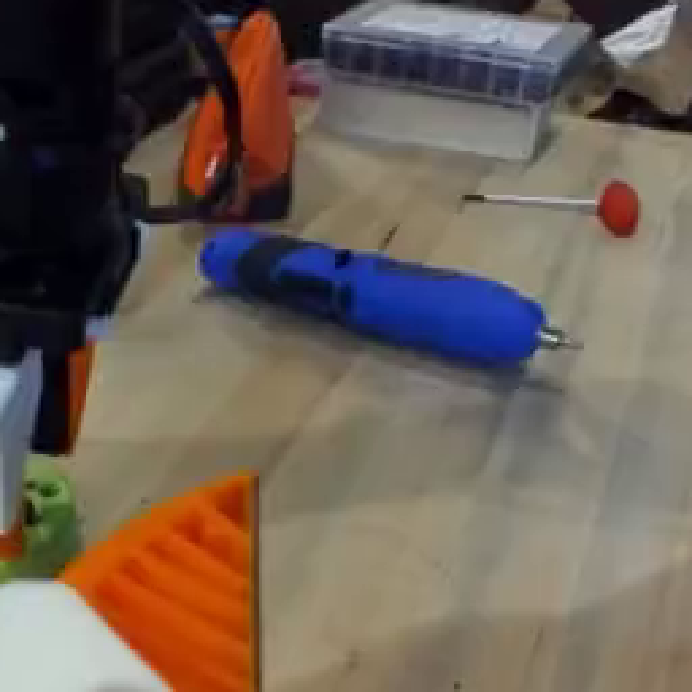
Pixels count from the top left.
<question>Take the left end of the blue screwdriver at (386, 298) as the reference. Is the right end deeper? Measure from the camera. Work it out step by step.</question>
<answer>Ends: right (577, 346); left (201, 253)
Axis, left to right (right, down, forward): x=0.91, y=0.25, z=-0.34
Result: nope</answer>
